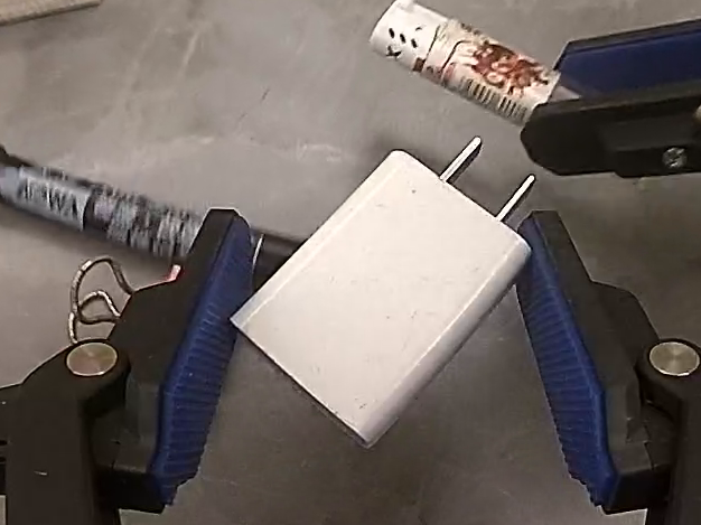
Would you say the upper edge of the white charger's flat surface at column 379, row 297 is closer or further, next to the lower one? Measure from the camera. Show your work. Normal (right, down, forward): [-0.02, -0.31, -0.95]
Result: Further.
